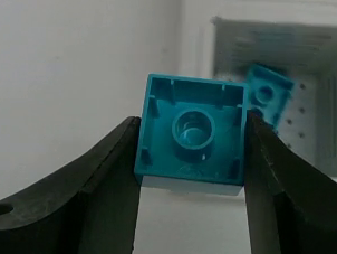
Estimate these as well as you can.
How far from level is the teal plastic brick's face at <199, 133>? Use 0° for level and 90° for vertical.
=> 16 deg
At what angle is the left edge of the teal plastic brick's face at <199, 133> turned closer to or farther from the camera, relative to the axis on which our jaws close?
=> closer to the camera by 1 deg
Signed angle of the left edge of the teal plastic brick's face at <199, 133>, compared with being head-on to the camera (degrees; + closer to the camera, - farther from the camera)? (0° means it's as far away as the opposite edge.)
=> -1
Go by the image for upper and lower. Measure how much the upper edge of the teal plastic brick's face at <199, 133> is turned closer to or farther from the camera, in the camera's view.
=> farther from the camera by 21 deg
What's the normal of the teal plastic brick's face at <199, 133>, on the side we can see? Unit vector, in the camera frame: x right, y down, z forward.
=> [-0.08, -0.37, -0.93]
